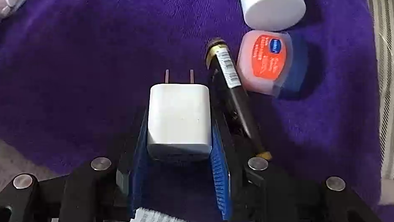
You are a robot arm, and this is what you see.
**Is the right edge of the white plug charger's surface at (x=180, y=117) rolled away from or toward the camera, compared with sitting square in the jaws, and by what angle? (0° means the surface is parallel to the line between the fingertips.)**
Toward the camera by 3°.

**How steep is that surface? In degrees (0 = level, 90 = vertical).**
9°.

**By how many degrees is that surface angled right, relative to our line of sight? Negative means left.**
-3

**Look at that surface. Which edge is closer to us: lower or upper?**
The lower edge.

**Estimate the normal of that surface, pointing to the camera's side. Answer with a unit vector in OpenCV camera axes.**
(0.00, -0.35, -0.94)

